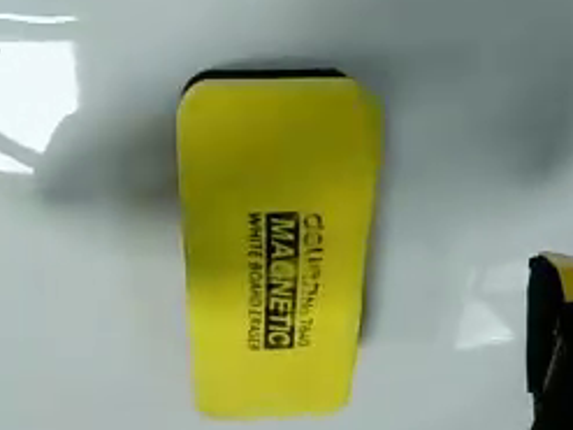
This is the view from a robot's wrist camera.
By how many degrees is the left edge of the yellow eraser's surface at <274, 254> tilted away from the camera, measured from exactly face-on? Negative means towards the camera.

-6

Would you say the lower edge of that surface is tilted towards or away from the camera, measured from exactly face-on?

Away

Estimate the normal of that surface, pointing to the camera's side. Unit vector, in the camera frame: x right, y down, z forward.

x=0.11, y=0.40, z=-0.91

